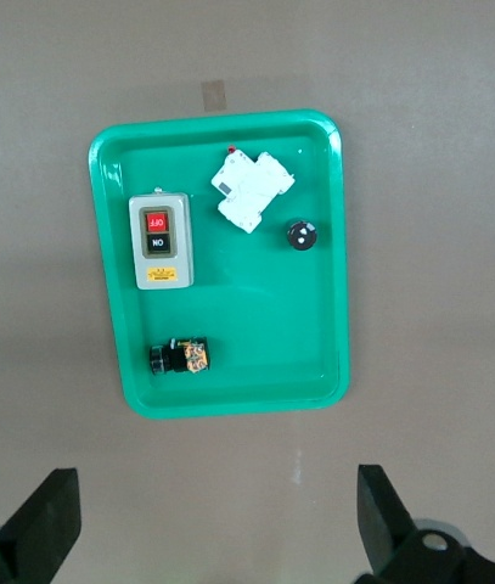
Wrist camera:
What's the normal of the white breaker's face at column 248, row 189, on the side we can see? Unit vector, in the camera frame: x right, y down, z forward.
[0.01, 0.22, -0.98]
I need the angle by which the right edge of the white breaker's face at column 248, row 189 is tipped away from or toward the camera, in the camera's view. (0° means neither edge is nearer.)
1 degree away from the camera
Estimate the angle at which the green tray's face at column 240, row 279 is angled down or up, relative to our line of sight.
12 degrees down
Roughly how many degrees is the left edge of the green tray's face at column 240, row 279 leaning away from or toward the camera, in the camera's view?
2 degrees away from the camera
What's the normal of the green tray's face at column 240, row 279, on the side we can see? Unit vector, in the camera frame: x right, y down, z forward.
[-0.01, 0.24, -0.97]
